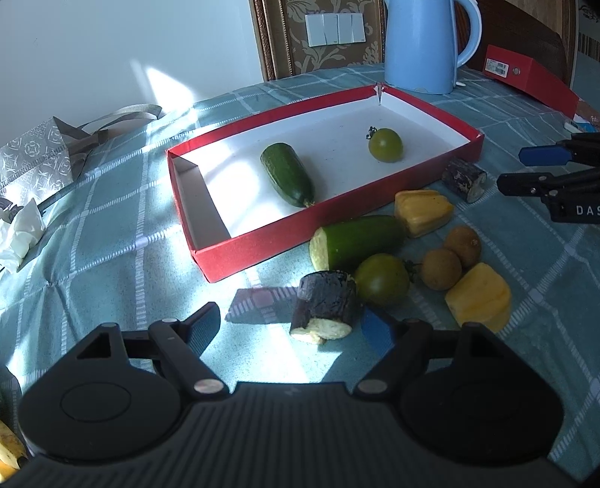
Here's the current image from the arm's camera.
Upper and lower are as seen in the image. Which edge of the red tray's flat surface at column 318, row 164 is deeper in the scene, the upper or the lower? Upper
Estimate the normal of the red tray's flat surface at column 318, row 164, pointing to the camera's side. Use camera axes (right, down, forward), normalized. x=-0.09, y=-0.65, z=-0.75
